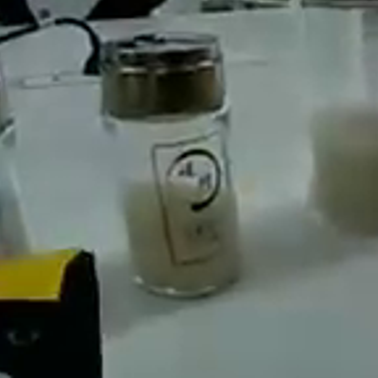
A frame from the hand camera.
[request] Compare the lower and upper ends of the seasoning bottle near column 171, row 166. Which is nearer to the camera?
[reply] the upper end
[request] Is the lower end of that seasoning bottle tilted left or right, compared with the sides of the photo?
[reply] right
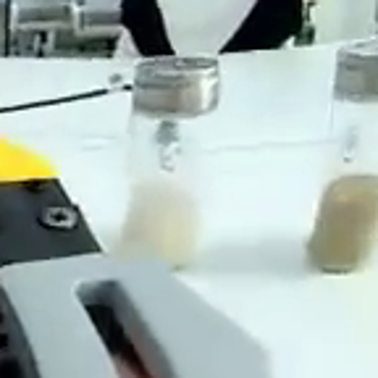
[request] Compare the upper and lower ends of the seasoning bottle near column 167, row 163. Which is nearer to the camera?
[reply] the upper end
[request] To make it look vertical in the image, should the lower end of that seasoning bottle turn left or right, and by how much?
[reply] turn it 4 degrees right
